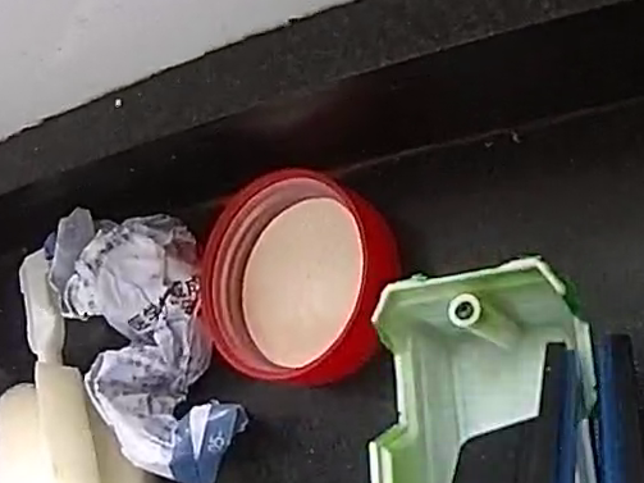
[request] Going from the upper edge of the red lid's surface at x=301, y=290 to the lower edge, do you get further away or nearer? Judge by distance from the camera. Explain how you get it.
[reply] Normal (right, down, forward): [-0.62, -0.22, -0.75]
Result: Nearer.
